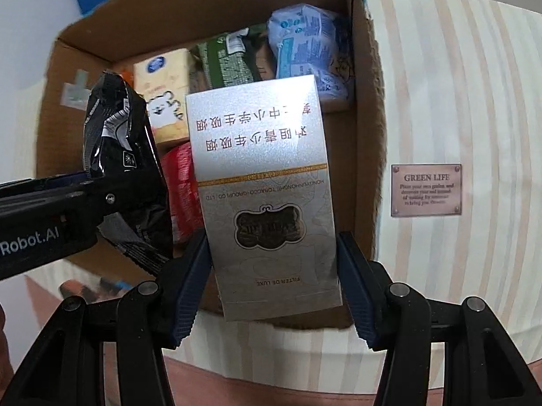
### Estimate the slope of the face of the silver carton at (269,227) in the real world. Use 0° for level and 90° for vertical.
15°

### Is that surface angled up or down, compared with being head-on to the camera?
down

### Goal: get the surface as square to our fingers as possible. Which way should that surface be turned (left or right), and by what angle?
turn it 1° right

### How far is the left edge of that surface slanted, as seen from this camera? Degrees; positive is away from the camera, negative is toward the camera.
2

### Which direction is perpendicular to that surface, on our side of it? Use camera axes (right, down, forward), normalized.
x=-0.02, y=0.18, z=-0.98

